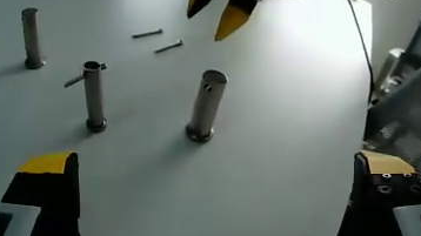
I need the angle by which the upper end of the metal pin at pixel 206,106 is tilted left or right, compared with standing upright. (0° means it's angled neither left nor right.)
Right by 1°
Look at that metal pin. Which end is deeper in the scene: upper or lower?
The lower end
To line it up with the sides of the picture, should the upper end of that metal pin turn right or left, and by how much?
Turn it left by 19°
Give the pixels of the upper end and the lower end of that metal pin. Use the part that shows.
218,71 and 195,141
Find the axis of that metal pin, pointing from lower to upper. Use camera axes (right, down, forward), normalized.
x=0.25, y=-0.69, z=-0.68
